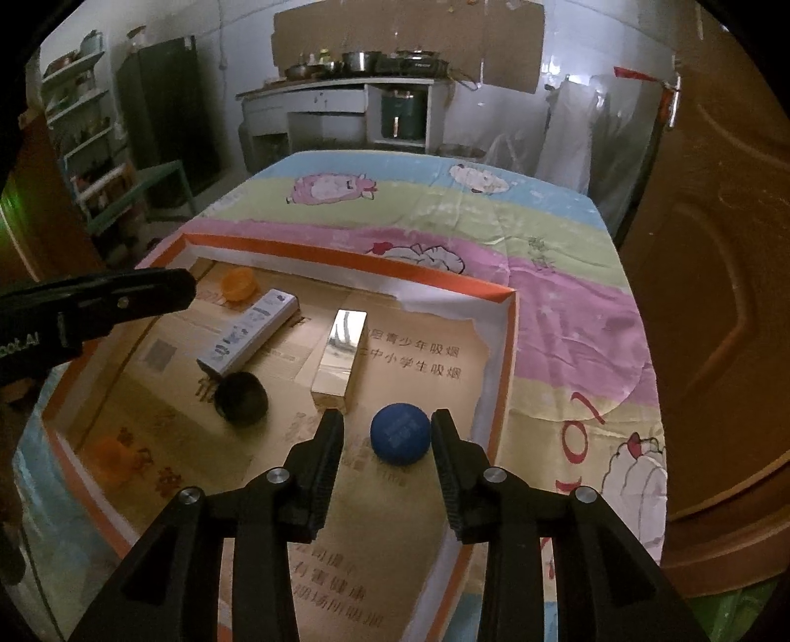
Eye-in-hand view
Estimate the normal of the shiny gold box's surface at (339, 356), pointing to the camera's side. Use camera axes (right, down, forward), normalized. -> (-0.02, -0.72, -0.70)
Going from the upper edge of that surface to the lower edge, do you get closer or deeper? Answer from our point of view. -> closer
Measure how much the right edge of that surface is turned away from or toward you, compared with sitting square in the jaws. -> toward me by 2°
